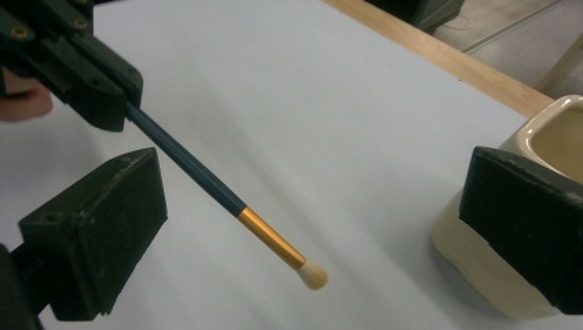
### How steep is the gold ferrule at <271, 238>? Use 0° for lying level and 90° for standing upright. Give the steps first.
Ends: left <242, 211>; right <302, 266>
Axis, right to left (right, down, forward): x=-0.74, y=-0.68, z=-0.02
Up: x=0.05, y=-0.62, z=-0.79
Result: 23°

